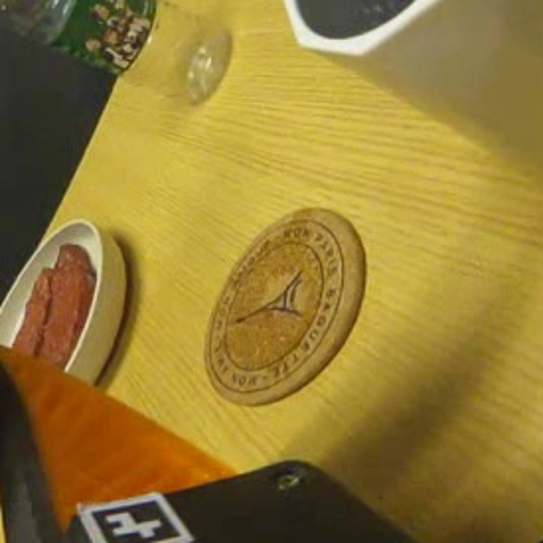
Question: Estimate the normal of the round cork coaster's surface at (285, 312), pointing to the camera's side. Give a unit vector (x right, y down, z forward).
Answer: [-0.73, -0.32, -0.61]

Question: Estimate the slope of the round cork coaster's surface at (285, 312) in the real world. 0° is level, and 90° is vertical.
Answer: 1°

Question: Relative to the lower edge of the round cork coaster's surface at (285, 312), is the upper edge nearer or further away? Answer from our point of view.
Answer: further away

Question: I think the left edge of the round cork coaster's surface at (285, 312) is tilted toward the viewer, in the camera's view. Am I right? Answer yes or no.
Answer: no

